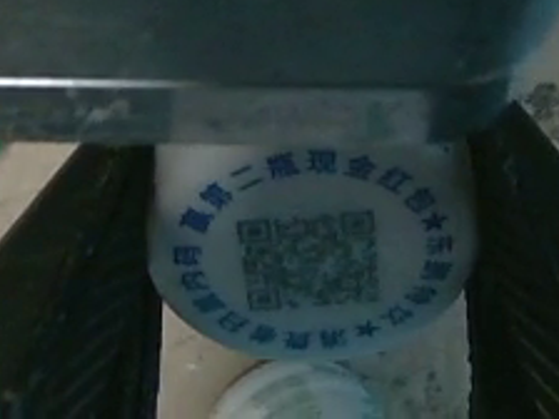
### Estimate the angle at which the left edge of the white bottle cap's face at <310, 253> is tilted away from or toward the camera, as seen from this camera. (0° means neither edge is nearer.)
4° toward the camera

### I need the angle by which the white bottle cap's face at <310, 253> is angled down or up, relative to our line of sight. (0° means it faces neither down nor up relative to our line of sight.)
49° down

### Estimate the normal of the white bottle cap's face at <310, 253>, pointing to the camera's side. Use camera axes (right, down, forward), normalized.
[0.02, 0.73, -0.68]

